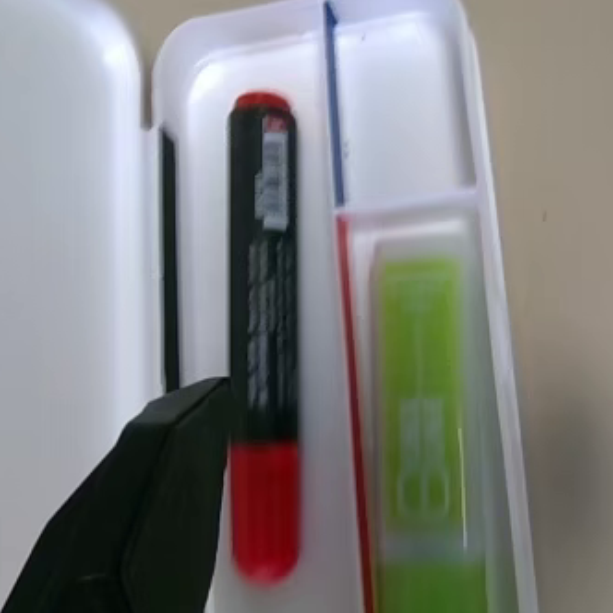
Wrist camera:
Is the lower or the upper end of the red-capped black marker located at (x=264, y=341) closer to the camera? the lower end
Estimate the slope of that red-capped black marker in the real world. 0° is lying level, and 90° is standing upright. 1 degree
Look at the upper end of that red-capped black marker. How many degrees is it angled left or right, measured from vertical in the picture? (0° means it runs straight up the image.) 0 degrees
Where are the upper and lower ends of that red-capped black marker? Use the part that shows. (x=263, y=92) and (x=266, y=582)
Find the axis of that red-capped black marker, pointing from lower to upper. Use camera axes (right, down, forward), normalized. x=-0.01, y=-0.97, z=0.25
